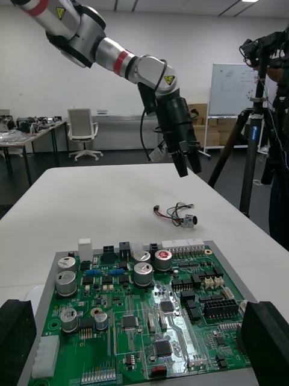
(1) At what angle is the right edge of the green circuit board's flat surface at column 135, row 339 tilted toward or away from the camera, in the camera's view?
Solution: toward by 1°
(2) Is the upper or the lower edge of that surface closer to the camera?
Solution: lower
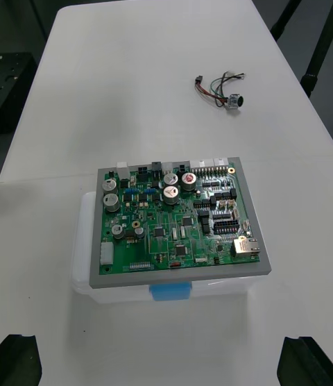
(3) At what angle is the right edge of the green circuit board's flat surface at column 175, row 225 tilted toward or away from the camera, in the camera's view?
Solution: toward by 2°
